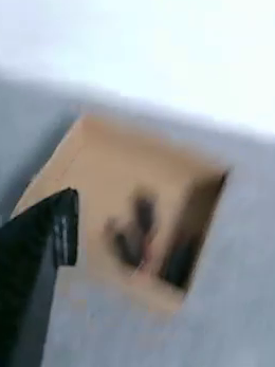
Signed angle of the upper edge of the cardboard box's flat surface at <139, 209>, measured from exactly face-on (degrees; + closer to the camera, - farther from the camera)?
-32
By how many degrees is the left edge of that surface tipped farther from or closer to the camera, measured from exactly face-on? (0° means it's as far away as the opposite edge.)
10° closer to the camera
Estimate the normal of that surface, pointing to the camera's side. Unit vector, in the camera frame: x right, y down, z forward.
(0.14, -0.57, -0.81)
